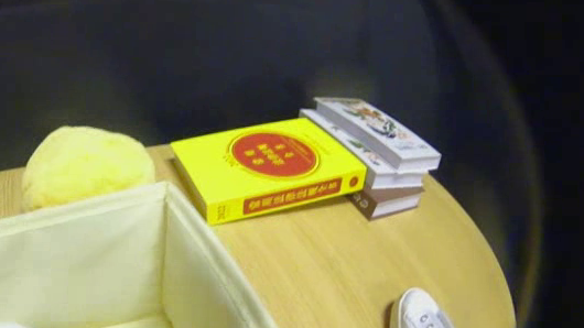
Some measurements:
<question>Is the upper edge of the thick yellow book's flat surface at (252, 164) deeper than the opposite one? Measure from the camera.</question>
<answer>Yep</answer>
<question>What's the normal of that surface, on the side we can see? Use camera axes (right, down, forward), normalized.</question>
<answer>[0.11, -0.81, -0.57]</answer>
